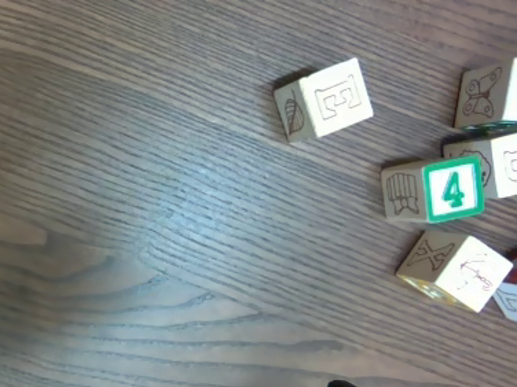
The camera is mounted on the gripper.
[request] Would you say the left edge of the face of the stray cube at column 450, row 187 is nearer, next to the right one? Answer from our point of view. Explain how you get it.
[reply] Normal (right, down, forward): x=0.37, y=0.04, z=-0.93
Result: yes
